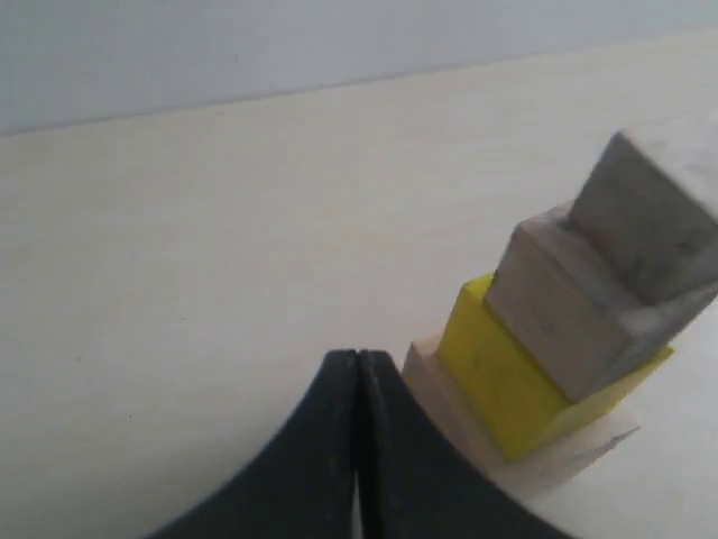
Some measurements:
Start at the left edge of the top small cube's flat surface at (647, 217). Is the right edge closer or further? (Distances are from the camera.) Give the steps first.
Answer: Normal (right, down, forward): [-0.90, 0.24, -0.37]
Result: Closer
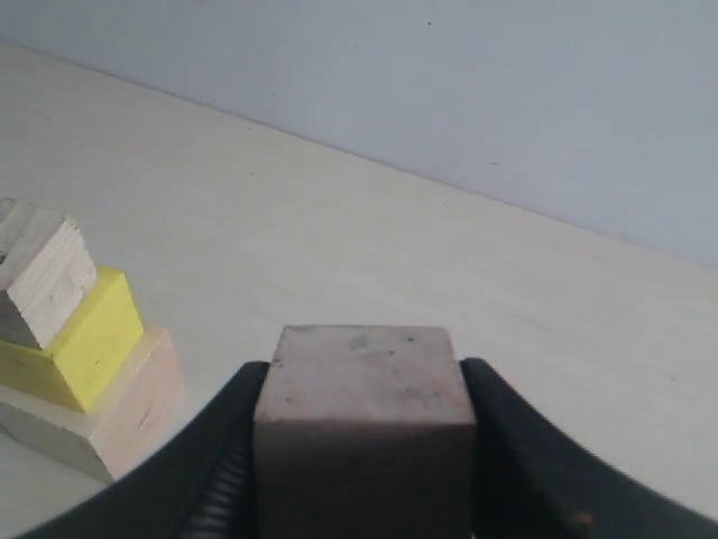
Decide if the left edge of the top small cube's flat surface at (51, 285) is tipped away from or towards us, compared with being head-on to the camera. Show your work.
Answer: Normal (right, down, forward): [0.94, 0.32, -0.12]
Result: Towards us
